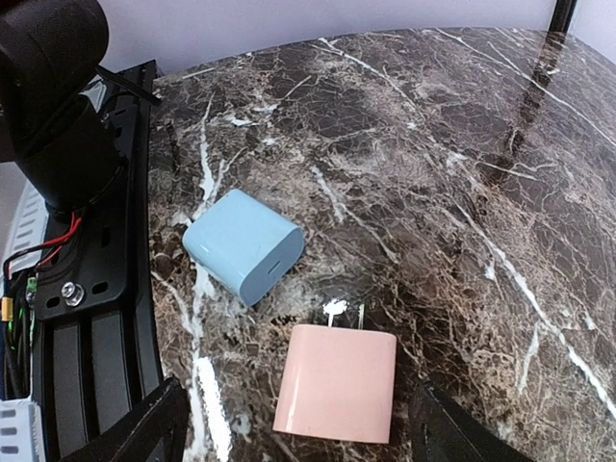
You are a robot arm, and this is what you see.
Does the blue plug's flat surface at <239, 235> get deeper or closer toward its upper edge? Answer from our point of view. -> deeper
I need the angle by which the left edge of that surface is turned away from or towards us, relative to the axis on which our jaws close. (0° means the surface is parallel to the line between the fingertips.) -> 3° away from us
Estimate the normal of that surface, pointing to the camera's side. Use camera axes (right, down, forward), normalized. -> [-0.05, -0.56, -0.83]
